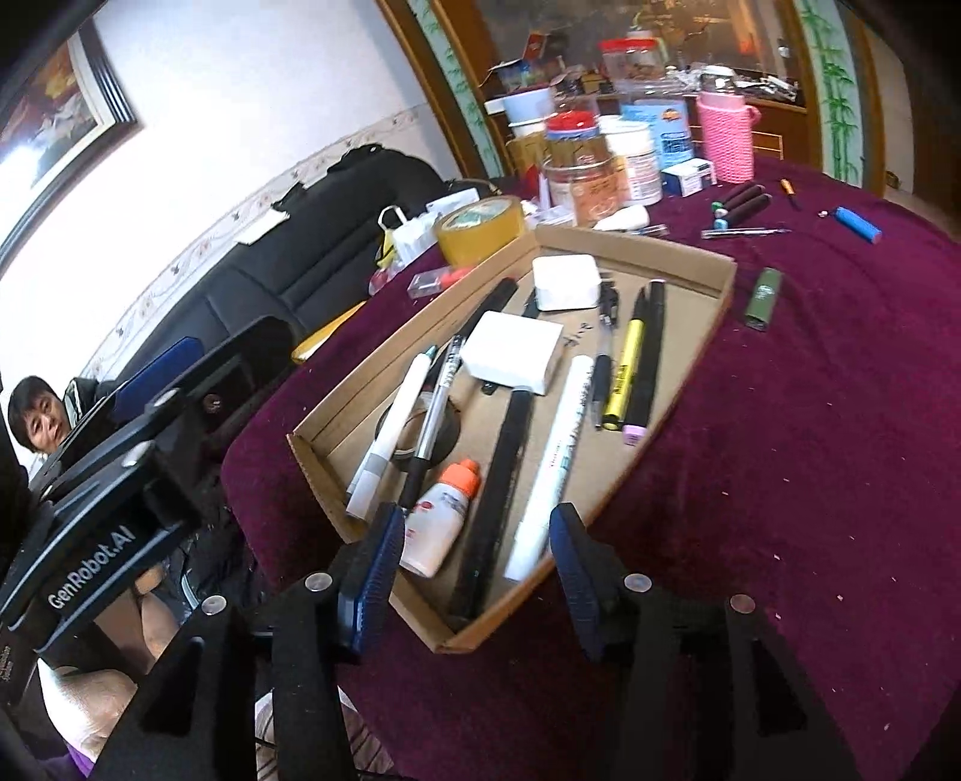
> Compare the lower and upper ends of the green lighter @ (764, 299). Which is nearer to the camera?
Lower.
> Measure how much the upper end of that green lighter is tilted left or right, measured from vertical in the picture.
18 degrees right.
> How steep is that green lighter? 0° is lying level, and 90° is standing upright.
3 degrees.
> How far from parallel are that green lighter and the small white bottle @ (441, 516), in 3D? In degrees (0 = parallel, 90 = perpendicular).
24 degrees.
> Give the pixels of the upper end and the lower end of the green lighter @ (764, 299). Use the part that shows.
(773, 268) and (753, 329)
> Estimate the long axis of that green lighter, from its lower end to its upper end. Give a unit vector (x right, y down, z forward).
(0.66, -0.70, 0.28)
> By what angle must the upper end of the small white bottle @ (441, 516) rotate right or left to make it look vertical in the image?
Turn it 28 degrees left.
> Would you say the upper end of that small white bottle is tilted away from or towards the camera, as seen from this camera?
Away.
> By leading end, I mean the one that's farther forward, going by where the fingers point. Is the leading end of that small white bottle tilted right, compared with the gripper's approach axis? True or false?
True.
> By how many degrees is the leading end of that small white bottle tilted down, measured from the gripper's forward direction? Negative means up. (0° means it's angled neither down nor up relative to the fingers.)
-38
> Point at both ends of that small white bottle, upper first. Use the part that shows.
(471, 459) and (410, 572)
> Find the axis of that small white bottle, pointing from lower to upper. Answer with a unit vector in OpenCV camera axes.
(0.40, -0.69, 0.60)
